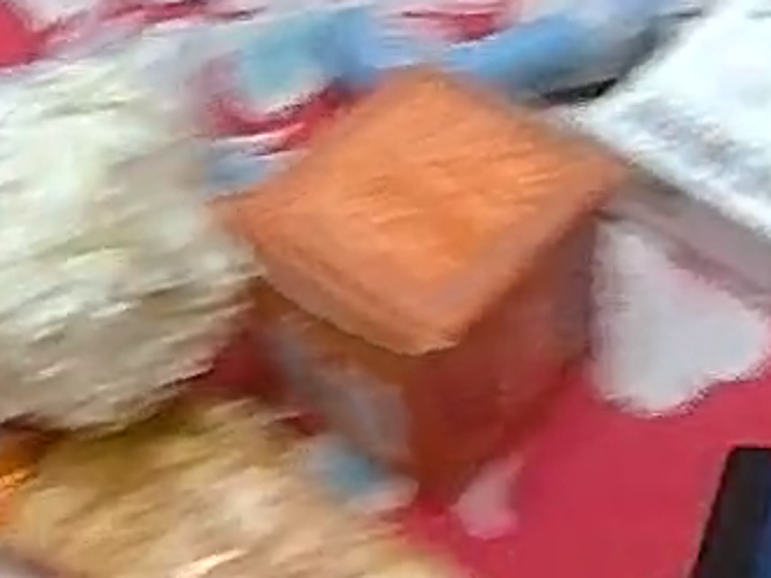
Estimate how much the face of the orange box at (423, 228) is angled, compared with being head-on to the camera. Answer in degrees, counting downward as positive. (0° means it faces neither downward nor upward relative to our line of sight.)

-41

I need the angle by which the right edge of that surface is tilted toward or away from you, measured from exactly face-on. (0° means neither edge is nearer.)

Toward me by 3 deg.

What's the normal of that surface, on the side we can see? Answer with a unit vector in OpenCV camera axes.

[-0.06, -0.62, -0.78]

